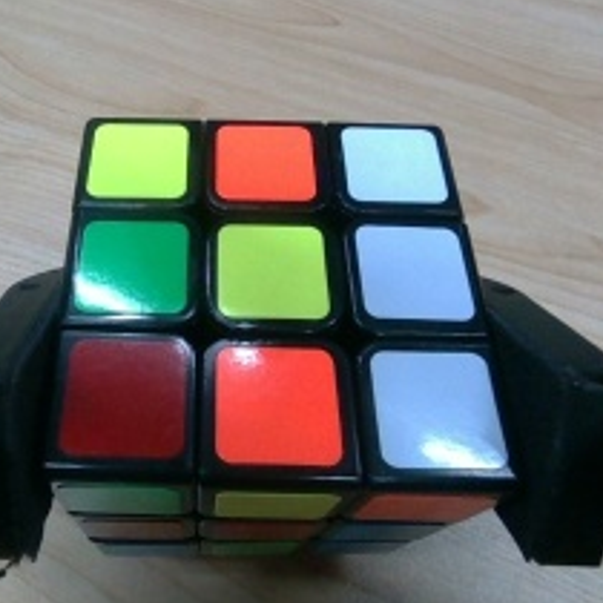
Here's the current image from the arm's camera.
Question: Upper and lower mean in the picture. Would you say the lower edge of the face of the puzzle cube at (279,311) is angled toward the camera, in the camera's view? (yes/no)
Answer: Yes

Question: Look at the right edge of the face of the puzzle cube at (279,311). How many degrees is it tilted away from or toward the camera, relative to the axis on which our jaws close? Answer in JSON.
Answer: {"direction": "none", "degrees": 0}

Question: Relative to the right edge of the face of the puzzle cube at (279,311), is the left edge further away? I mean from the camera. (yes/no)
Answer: No

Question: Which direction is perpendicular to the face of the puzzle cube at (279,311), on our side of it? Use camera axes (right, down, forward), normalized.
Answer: x=0.16, y=-0.45, z=-0.88

